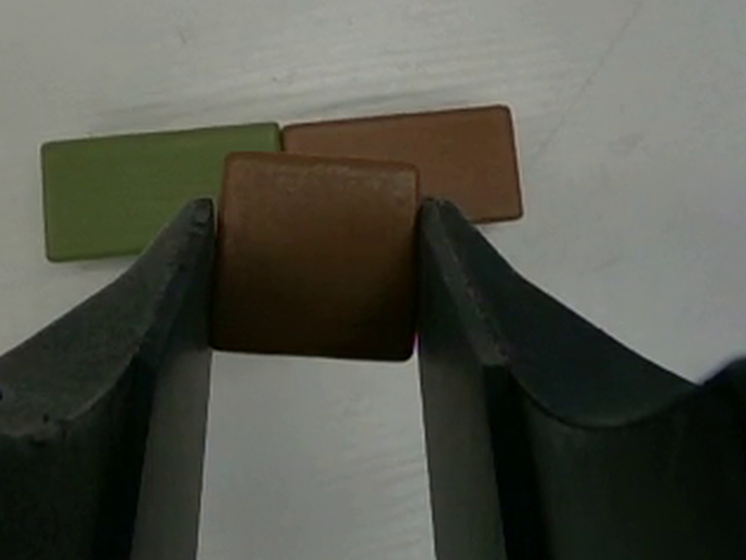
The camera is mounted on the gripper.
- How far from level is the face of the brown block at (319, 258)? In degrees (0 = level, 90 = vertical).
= 2 degrees
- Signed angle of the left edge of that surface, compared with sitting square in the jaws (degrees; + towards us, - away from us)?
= 2
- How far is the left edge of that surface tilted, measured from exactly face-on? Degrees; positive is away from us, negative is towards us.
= -2
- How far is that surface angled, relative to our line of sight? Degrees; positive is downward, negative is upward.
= 2
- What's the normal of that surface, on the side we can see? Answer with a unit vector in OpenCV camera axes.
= (0.08, 0.05, -1.00)
